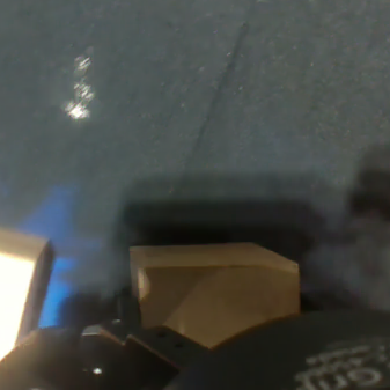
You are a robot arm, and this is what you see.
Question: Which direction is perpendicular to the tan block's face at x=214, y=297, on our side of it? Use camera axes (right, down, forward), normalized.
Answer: x=0.14, y=0.06, z=-0.99

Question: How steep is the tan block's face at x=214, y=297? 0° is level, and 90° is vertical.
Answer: 4°

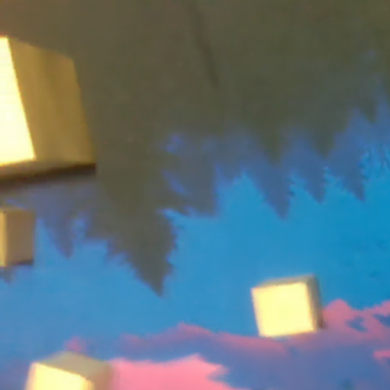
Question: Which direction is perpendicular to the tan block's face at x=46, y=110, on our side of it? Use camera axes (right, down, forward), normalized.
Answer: x=0.92, y=-0.16, z=-0.35

